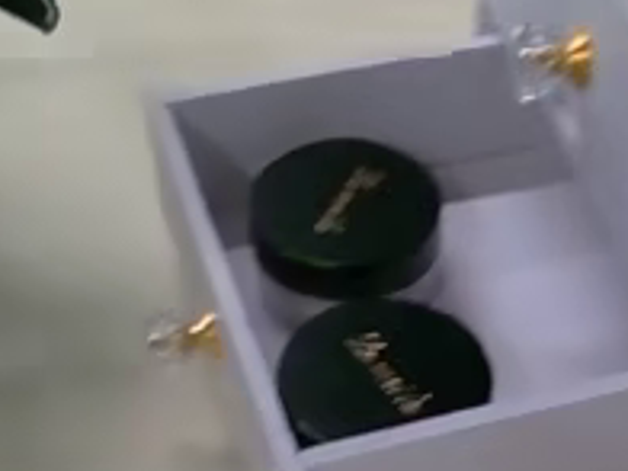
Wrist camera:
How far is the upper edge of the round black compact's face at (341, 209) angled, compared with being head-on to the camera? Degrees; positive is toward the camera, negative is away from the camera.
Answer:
-47
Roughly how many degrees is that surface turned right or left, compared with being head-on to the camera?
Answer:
3 degrees left
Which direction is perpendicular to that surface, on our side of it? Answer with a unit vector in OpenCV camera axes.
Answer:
x=-0.05, y=-0.72, z=-0.69
